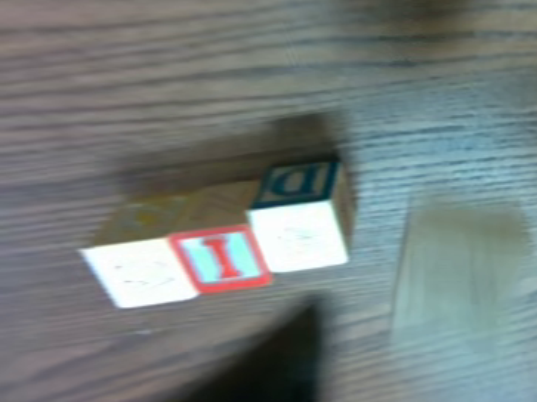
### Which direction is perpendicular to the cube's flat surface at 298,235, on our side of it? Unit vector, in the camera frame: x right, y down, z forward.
x=-0.23, y=0.57, z=-0.79

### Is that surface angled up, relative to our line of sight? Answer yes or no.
no

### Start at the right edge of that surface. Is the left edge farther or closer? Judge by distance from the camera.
farther

